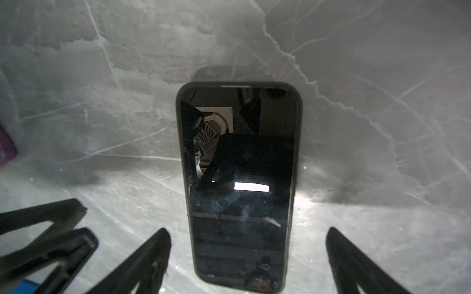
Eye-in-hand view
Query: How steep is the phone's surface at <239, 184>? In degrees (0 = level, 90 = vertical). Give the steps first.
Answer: Normal (right, down, forward): [-0.18, 0.26, -0.95]
Up: [-0.22, 0.30, -0.93]
Result: 4 degrees
